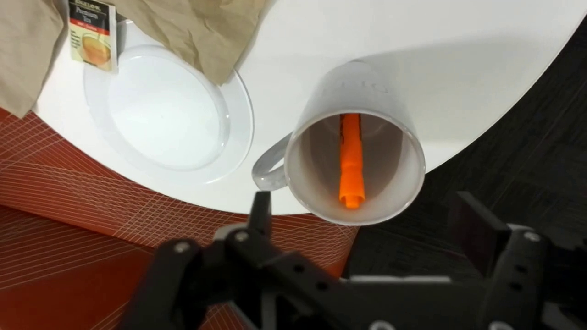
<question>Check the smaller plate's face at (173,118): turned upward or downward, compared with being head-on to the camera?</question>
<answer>Down.</answer>
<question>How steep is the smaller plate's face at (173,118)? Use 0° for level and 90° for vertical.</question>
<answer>2 degrees.</answer>
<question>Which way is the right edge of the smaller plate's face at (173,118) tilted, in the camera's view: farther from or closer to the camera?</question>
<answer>Closer.</answer>
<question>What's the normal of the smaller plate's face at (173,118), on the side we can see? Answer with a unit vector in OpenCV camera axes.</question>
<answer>(-0.18, 0.54, -0.82)</answer>
